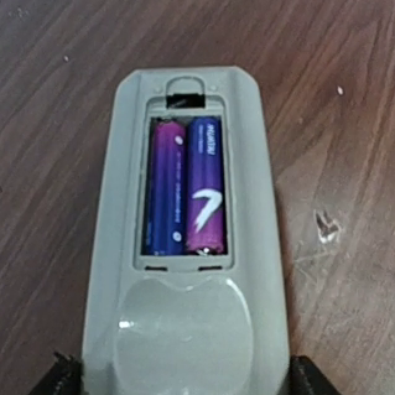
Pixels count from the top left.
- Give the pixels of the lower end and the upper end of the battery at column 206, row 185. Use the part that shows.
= column 205, row 254 and column 206, row 117
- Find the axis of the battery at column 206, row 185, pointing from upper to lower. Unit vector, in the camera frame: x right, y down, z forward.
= (-0.02, 0.85, -0.53)
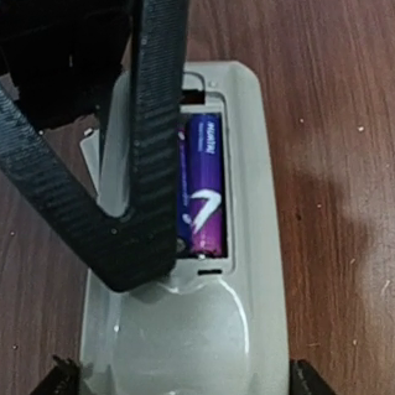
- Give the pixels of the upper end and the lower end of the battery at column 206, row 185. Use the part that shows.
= column 203, row 114 and column 209, row 257
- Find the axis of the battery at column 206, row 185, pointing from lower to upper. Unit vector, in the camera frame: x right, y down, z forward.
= (-0.02, -0.89, 0.45)
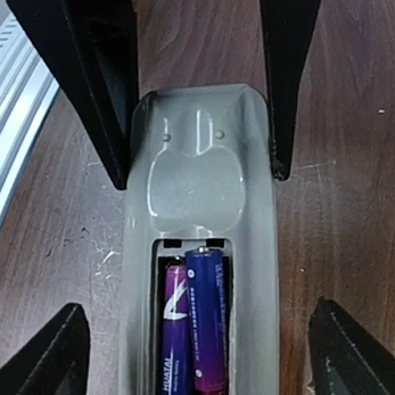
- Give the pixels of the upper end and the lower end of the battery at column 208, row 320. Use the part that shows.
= column 205, row 248 and column 212, row 393
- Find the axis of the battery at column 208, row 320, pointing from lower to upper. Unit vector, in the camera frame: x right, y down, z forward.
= (-0.05, -0.99, 0.15)
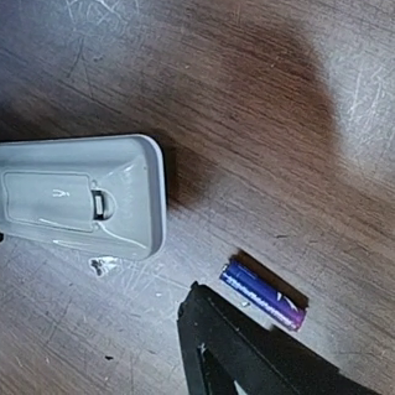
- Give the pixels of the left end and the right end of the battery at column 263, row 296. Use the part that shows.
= column 224, row 267 and column 302, row 324
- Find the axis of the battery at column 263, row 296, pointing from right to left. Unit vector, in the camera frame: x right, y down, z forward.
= (-0.81, -0.57, 0.13)
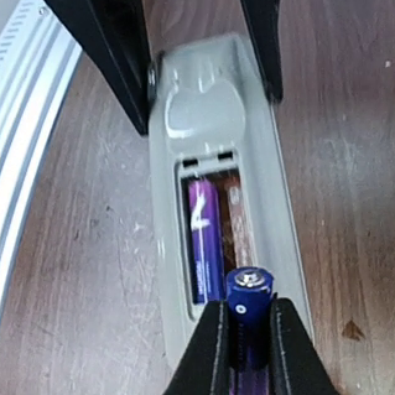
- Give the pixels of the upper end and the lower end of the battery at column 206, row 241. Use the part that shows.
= column 201, row 179 and column 211, row 302
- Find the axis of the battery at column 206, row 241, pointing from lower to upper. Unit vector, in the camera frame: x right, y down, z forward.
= (-0.06, -0.95, 0.32)
